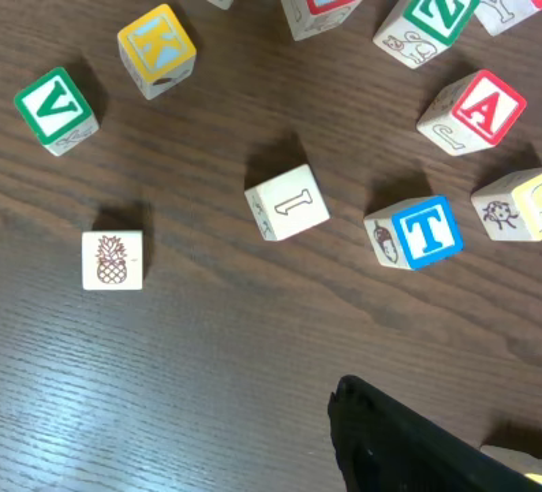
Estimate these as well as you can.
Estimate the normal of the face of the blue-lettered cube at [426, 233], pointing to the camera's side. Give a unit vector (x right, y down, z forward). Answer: (0.25, 0.03, -0.97)
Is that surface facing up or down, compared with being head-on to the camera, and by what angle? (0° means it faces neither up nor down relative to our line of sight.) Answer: 1° down
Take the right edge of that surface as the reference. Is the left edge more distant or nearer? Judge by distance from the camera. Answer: nearer
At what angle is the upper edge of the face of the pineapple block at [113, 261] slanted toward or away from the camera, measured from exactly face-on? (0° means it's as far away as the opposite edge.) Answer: 5° toward
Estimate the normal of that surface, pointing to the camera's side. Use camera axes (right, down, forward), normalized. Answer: (0.26, 0.04, -0.96)
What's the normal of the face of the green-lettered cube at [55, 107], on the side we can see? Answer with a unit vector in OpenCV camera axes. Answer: (0.26, 0.02, -0.97)
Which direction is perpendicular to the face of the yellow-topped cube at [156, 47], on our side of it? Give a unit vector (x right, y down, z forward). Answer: (0.28, 0.05, -0.96)
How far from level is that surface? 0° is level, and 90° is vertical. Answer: 2°
